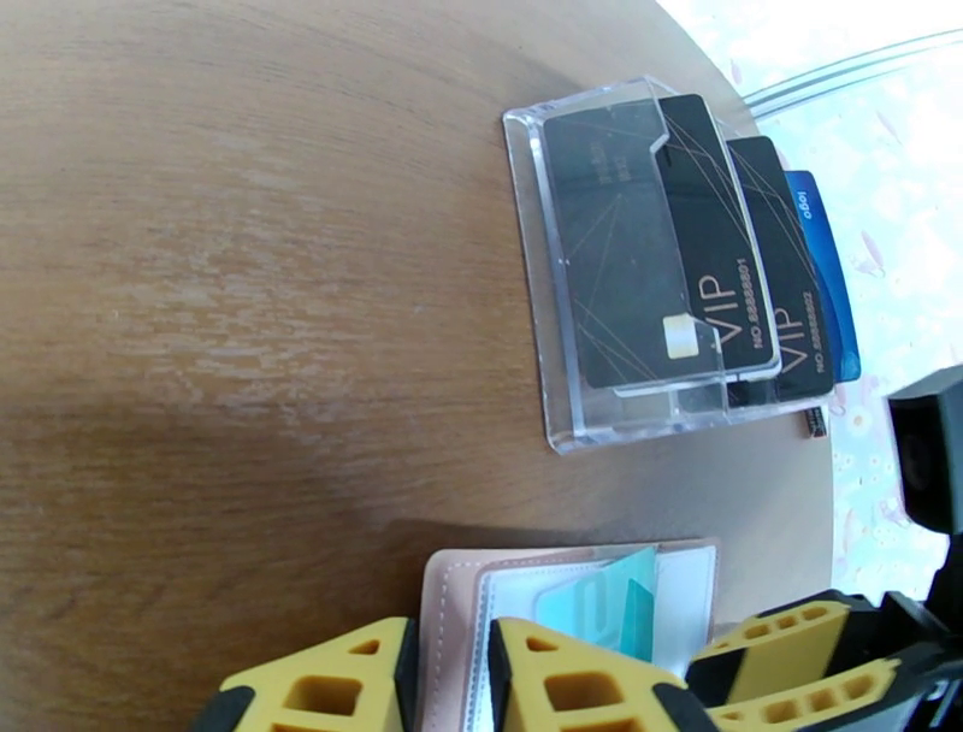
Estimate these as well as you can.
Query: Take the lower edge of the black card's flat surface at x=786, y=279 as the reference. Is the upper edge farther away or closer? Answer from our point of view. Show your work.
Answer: Normal (right, down, forward): [-0.19, -0.13, -0.97]
Result: farther away
